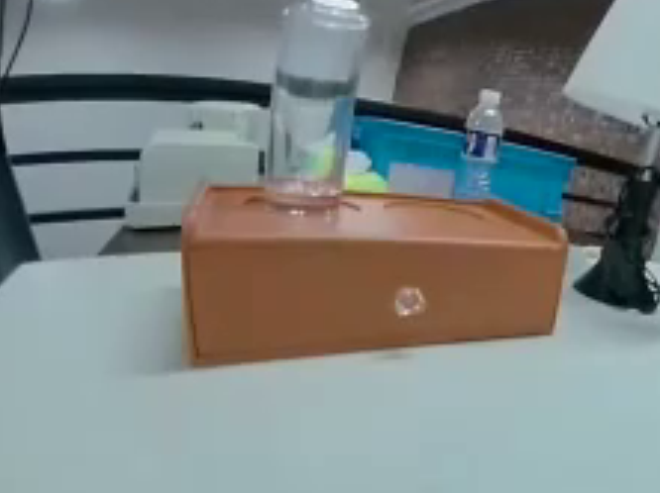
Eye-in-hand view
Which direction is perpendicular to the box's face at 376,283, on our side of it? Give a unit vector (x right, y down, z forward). x=0.15, y=0.20, z=-0.97
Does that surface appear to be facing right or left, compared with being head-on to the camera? right
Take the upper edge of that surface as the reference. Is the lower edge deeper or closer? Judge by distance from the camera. deeper
